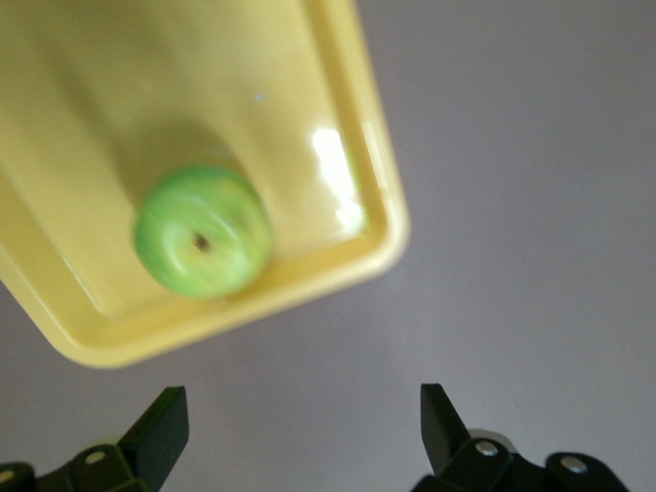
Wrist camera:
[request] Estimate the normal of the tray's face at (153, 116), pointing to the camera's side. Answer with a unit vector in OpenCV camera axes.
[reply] (0.13, 0.37, -0.92)
